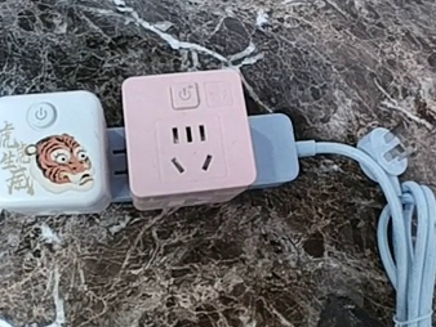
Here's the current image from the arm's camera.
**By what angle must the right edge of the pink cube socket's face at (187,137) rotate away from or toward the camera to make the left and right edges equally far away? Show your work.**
Normal (right, down, forward): [0.16, -0.20, -0.97]
Result: Turn it 6 deg toward the camera

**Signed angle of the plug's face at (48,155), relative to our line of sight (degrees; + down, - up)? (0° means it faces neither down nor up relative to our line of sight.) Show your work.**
Normal (right, down, forward): [0.18, -0.18, -0.97]
Result: -12

